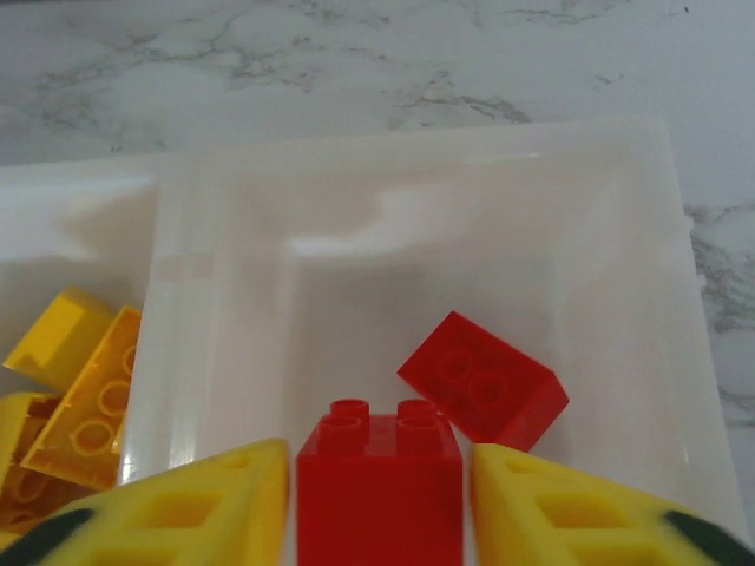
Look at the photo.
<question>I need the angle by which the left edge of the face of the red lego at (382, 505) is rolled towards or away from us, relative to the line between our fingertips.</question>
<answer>towards by 1 deg</answer>
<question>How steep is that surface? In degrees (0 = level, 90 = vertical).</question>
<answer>20 deg</answer>
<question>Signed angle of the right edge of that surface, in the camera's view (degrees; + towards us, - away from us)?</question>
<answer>-1</answer>
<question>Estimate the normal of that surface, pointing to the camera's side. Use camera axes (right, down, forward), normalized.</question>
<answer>[0.01, -0.01, -1.00]</answer>
